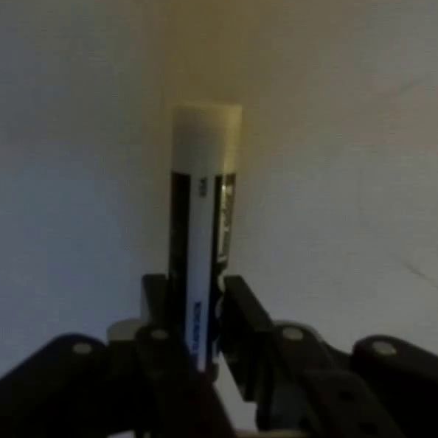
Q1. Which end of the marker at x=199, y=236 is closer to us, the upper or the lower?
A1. The upper end

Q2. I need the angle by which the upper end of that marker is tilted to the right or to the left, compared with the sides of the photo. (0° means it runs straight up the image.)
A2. 4° to the right

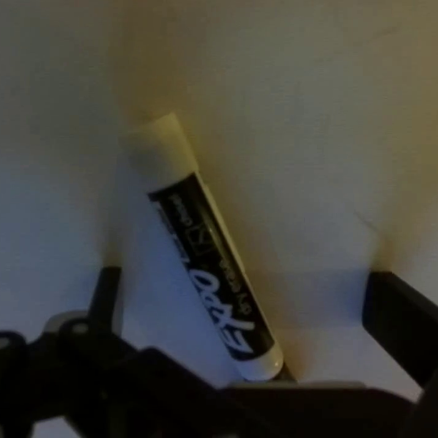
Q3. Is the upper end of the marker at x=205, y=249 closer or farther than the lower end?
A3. Closer

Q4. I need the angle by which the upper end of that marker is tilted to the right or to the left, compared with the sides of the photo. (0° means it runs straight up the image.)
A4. 24° to the left

